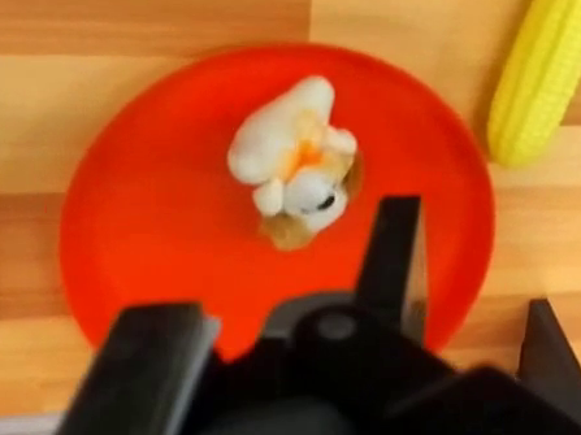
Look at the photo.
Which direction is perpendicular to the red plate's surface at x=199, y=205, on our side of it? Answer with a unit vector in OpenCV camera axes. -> [0.05, 0.46, -0.89]
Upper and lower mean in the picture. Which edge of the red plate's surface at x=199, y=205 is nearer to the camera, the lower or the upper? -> Upper.
